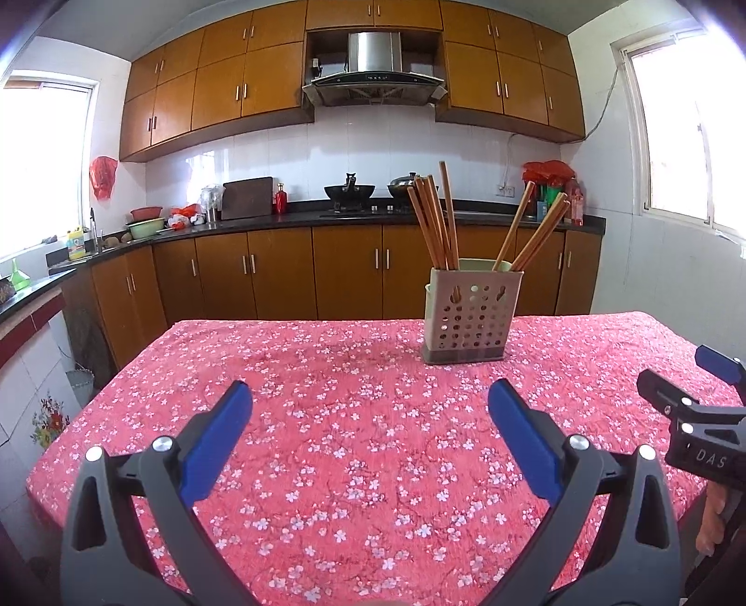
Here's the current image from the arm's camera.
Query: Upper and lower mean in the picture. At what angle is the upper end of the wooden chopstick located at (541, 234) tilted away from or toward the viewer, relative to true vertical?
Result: 8° toward
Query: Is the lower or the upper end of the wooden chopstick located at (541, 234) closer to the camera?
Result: upper
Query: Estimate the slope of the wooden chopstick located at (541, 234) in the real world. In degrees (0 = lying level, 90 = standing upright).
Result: 61°
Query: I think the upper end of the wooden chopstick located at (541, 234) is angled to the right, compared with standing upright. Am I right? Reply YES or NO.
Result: YES
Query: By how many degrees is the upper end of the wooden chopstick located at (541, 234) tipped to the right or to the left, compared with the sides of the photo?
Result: 34° right
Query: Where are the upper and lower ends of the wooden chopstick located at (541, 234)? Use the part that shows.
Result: (567, 195) and (514, 272)
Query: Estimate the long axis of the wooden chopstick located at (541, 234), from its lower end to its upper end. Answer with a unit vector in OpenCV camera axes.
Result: x=0.33, y=-0.68, z=-0.65
